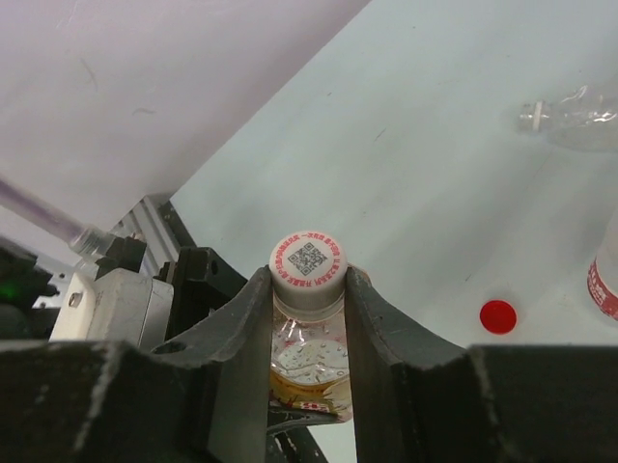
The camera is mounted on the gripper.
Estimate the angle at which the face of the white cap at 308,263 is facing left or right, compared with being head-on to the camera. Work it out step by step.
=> Normal (right, down, forward): [-0.04, -0.62, -0.78]
Result: left by 3 degrees
